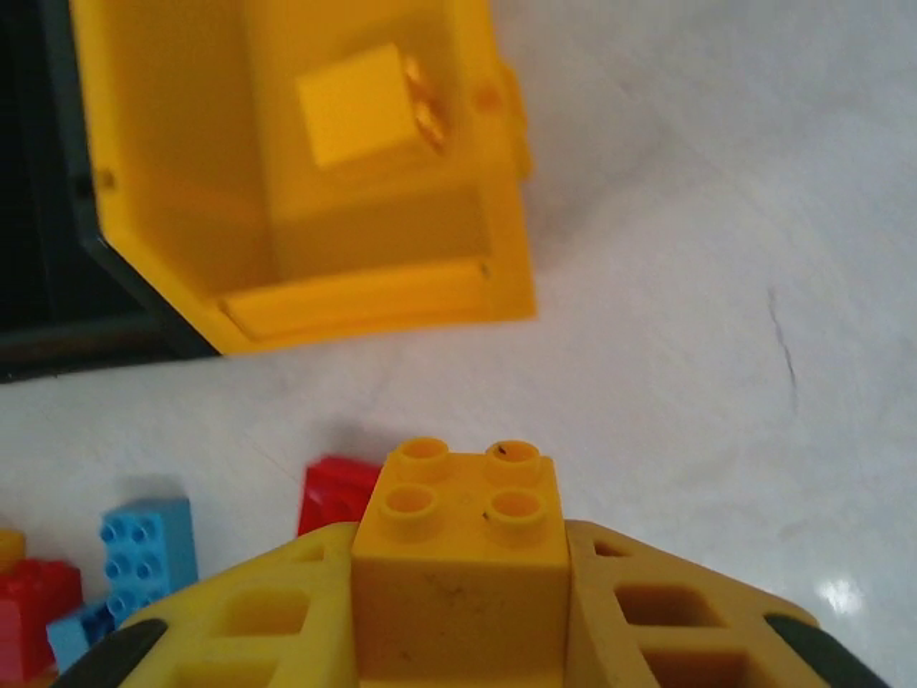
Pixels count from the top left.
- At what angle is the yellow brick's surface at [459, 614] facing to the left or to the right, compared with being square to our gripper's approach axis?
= 3 deg to the left
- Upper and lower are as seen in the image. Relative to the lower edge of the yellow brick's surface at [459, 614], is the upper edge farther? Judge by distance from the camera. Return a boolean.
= false
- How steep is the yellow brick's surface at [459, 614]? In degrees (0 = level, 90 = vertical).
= 13 deg
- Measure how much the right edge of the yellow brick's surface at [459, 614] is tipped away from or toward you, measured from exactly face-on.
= 4 deg toward me
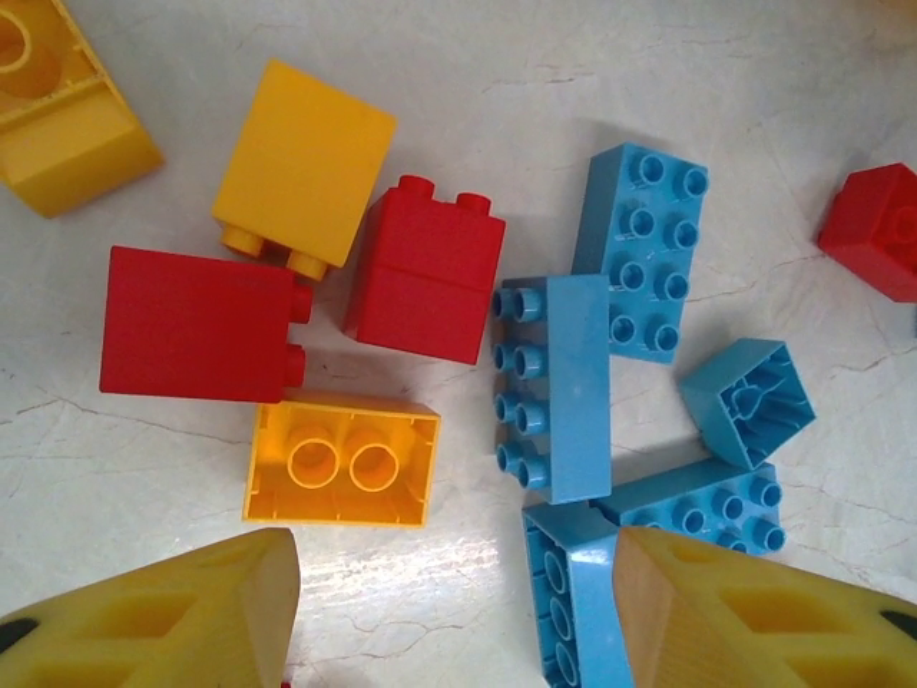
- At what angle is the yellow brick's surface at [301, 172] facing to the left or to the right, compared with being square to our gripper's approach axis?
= 18 deg to the right
